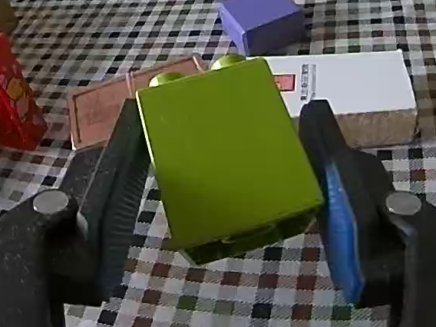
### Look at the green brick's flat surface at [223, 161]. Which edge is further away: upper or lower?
the upper edge

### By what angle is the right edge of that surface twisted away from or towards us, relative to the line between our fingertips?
towards us by 3°

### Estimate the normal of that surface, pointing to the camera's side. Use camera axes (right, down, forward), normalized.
[-0.05, -0.29, -0.96]

